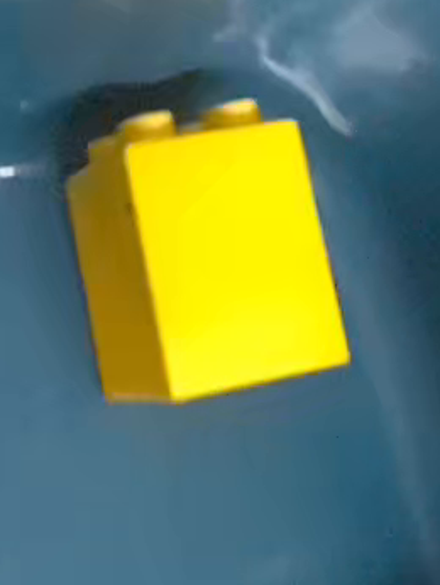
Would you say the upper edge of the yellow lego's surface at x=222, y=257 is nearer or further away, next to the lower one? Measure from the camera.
further away
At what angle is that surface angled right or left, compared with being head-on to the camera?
right by 21 deg
